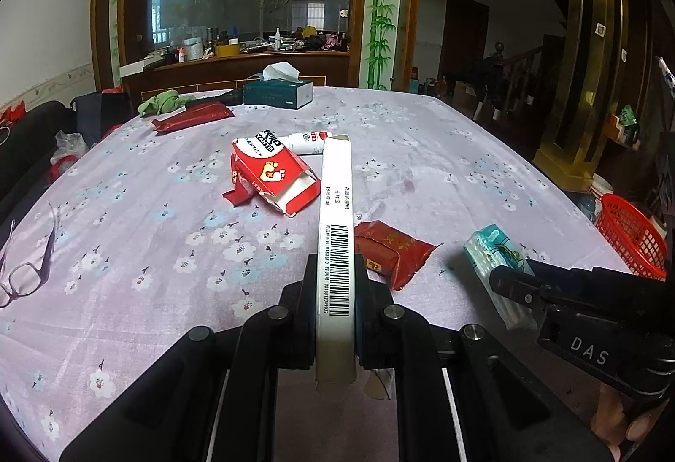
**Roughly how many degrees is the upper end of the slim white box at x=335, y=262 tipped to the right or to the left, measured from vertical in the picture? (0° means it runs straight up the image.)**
0 degrees

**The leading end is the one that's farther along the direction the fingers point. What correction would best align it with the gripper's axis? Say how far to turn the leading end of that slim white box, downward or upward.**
Turn it 41 degrees downward

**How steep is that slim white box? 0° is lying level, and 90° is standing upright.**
22 degrees

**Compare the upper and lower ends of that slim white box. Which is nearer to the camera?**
The lower end

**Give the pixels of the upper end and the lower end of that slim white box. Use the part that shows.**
x=336, y=134 and x=335, y=388

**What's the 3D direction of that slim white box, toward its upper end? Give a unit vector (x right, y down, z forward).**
(0.00, -0.90, 0.43)

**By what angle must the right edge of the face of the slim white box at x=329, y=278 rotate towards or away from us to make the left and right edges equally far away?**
Turn it 4 degrees towards us

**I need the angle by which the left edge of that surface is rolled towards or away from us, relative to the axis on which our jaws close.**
5 degrees towards us

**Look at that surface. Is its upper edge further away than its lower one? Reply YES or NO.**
YES

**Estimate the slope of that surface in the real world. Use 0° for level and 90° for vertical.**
22 degrees

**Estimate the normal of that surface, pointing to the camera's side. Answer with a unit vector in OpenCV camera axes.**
(0.10, -0.43, -0.90)

